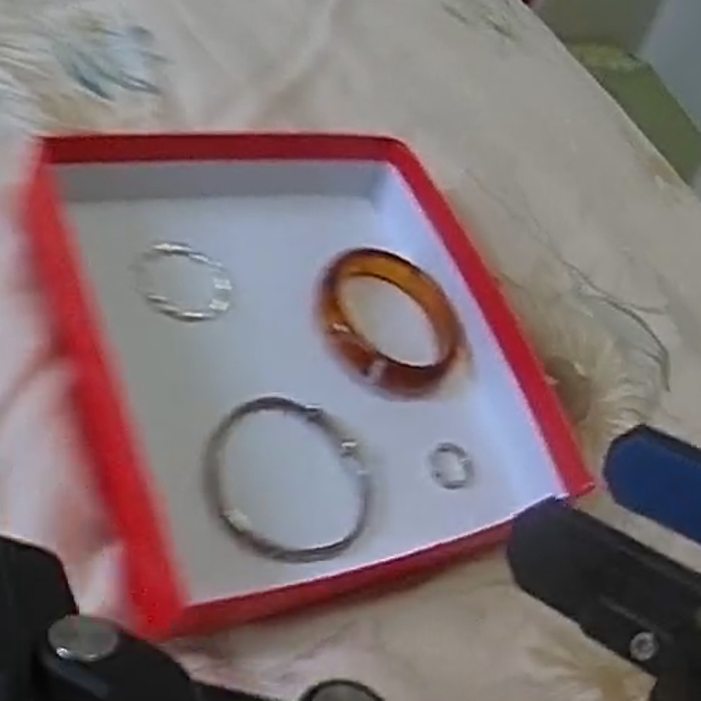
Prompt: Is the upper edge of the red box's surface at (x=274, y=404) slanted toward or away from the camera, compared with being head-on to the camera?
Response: Away

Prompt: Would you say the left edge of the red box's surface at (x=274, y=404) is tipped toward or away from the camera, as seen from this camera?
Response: Toward

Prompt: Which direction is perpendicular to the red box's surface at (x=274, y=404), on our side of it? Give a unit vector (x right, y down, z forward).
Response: [0.46, -0.57, -0.69]

